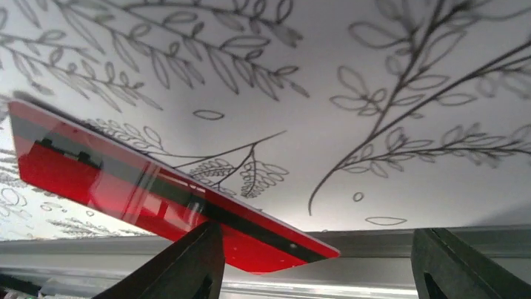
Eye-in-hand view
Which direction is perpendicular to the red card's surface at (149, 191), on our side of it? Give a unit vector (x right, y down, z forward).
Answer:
x=-0.28, y=0.78, z=-0.55
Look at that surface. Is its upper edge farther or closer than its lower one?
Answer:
closer
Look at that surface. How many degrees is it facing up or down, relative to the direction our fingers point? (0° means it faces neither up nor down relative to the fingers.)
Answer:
down by 23°
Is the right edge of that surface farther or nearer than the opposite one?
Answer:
nearer
